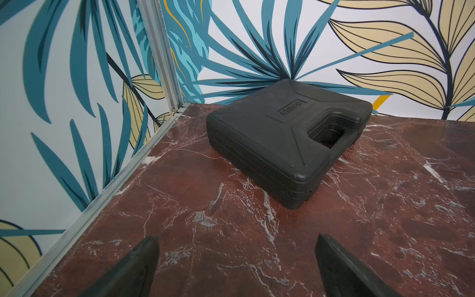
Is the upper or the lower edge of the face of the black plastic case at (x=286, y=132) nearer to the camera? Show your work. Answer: Normal (right, down, forward): x=-0.03, y=-0.75, z=-0.66
Result: lower
